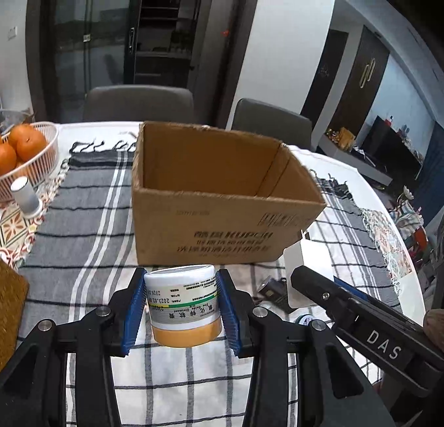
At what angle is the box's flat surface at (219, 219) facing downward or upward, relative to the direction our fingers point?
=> down by 38°
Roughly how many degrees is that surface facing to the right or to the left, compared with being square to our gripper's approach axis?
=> right by 4°
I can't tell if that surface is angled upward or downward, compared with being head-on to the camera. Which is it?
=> down
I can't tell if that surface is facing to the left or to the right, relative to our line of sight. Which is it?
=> right
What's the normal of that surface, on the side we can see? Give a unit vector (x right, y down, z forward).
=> [0.18, 0.77, -0.61]
